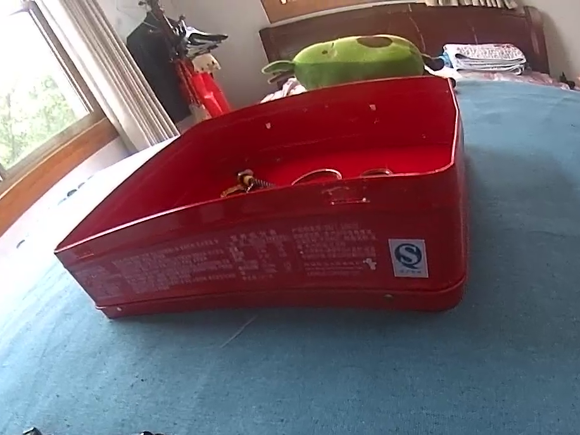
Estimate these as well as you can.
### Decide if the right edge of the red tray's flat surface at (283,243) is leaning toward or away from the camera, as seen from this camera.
Toward.

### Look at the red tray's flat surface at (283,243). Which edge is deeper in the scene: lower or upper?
Lower.

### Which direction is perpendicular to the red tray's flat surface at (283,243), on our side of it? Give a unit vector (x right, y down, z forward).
(-0.31, 0.50, -0.81)

